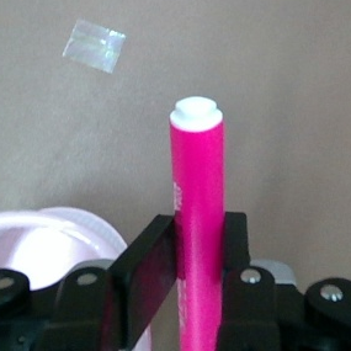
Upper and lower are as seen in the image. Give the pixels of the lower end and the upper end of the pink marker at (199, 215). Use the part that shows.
(203, 350) and (195, 97)

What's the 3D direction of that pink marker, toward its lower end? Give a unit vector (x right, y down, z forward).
x=0.05, y=0.85, z=0.52

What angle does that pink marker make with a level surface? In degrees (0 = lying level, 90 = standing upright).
32 degrees

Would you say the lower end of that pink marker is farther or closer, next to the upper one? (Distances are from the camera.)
farther

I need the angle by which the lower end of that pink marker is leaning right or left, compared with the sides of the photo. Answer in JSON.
{"direction": "right", "degrees": 2}

